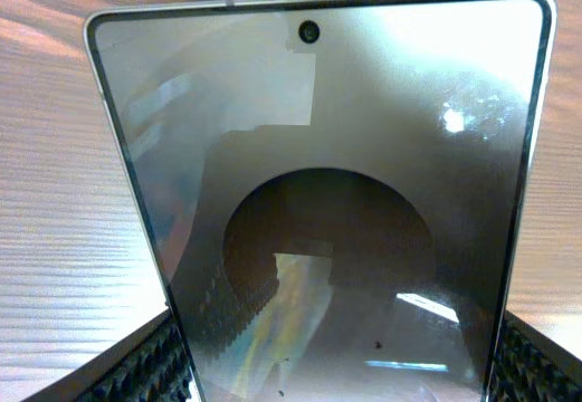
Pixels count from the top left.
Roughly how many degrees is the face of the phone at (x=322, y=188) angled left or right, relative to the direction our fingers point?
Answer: 1° left
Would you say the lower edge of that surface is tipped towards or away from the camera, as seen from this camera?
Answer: away
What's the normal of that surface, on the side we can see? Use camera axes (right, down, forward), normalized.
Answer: (-0.16, 0.35, -0.92)
